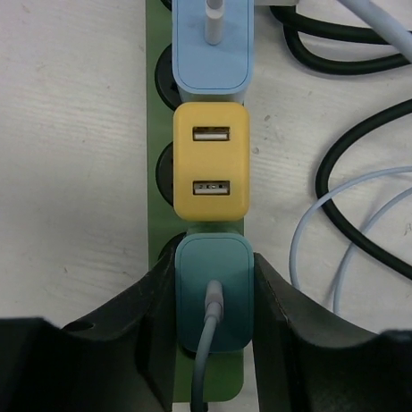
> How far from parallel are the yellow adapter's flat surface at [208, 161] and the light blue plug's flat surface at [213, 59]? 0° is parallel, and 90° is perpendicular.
1 deg
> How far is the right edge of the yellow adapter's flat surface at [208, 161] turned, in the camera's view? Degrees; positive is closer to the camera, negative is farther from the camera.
2
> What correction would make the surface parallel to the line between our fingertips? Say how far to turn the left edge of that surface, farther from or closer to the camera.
0 deg
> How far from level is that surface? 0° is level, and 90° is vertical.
4 deg
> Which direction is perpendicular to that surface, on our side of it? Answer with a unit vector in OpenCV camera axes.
[-0.04, -0.03, -1.00]
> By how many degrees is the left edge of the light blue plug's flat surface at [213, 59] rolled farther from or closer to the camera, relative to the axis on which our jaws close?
1 deg farther from the camera
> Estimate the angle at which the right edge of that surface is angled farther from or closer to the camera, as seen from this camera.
2 deg closer to the camera
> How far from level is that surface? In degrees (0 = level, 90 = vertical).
4 deg
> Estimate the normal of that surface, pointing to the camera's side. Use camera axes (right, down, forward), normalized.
[-0.05, -0.03, -1.00]
